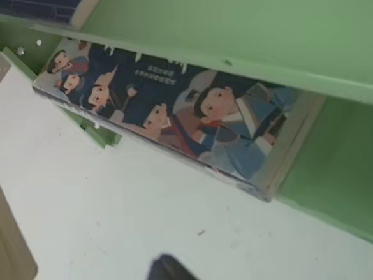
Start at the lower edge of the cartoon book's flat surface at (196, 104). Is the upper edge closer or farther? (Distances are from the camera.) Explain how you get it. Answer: Normal (right, down, forward): [-0.41, -0.46, -0.78]
Result: farther
